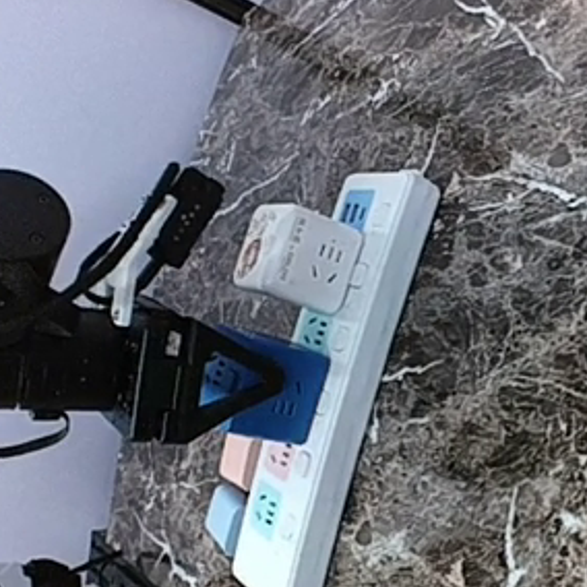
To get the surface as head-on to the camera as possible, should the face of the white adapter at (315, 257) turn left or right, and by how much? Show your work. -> Normal (right, down, forward): [0.47, 0.11, -0.88]
Result: Turn it 30 degrees left.
